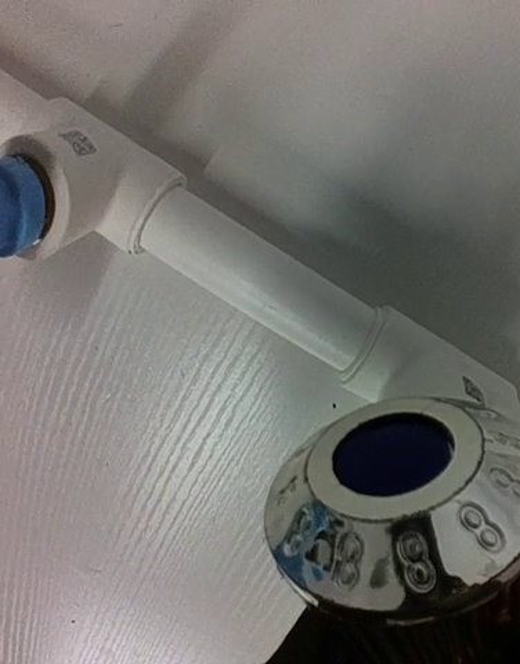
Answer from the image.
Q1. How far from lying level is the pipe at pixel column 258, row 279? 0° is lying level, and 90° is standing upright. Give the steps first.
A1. Ends: left column 152, row 211; right column 364, row 345
Axis, right to left (right, down, forward): [-0.86, -0.52, 0.01]
Up: [-0.10, 0.17, -0.98]
Result: 1 deg

